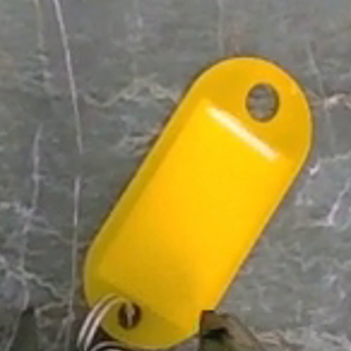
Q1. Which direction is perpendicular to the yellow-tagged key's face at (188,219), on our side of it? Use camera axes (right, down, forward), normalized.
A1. (0.31, 0.03, -0.95)

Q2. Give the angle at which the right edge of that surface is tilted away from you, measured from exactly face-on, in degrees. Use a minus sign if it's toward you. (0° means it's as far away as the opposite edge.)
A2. 19

